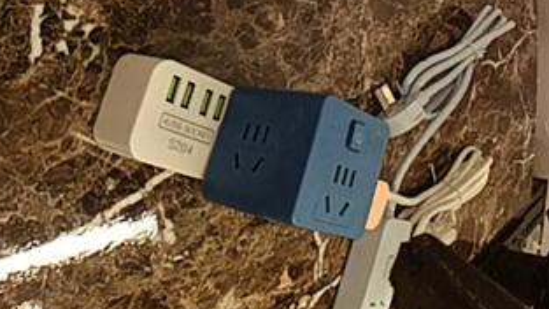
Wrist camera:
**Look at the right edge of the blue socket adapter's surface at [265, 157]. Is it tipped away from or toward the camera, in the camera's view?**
Toward

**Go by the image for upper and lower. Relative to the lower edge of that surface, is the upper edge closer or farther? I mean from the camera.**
Farther

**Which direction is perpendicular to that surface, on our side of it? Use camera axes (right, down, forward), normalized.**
(-0.61, -0.25, -0.75)

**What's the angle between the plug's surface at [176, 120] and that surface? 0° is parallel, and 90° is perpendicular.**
89°

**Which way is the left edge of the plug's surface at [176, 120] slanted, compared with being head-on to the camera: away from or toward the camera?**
Toward

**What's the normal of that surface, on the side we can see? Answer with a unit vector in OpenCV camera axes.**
(0.74, 0.16, -0.65)

